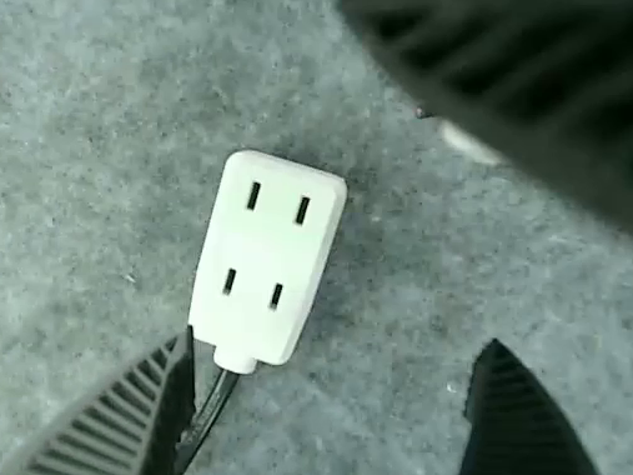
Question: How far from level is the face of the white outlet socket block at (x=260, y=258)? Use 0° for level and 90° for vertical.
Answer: 3 deg

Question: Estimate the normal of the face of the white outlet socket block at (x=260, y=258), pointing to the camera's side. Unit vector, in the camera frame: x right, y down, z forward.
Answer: [-0.01, 0.09, -1.00]

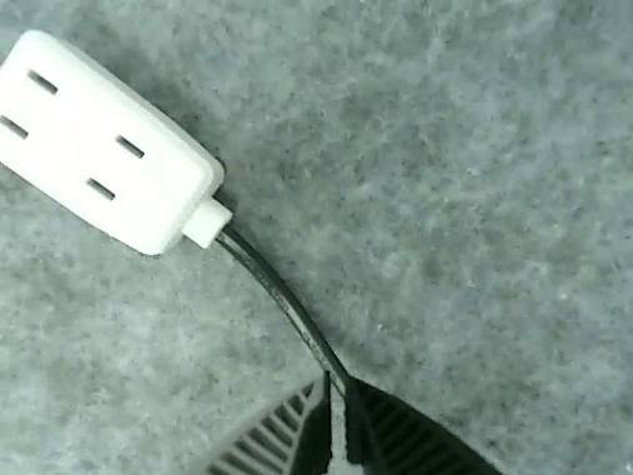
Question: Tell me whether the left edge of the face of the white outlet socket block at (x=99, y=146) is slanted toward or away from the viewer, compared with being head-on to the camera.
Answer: away from the viewer

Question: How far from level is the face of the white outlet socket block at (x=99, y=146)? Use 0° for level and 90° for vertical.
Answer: 4 deg

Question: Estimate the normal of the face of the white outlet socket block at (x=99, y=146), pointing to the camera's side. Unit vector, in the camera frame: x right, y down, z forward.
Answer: [-0.11, 0.11, -0.99]

